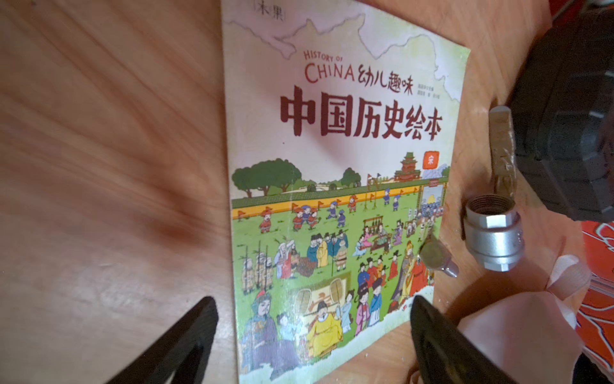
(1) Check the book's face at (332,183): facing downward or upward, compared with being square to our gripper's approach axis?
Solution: upward
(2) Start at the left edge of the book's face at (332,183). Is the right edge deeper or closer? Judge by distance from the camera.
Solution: deeper
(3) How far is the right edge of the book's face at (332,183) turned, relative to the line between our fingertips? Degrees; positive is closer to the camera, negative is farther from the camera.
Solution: -27
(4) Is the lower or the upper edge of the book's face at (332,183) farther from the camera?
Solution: the lower edge
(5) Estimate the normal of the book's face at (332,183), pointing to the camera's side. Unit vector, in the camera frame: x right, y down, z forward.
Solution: (0.45, 0.21, -0.87)
